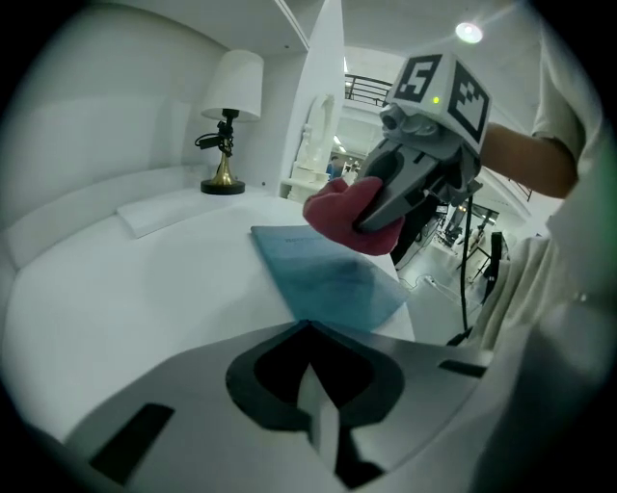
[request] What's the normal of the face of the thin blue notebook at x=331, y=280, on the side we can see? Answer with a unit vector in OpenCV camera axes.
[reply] x=0.22, y=-0.84, z=-0.50
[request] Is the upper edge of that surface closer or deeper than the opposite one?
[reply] Deeper.
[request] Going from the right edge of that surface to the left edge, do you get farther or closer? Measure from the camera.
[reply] Closer.
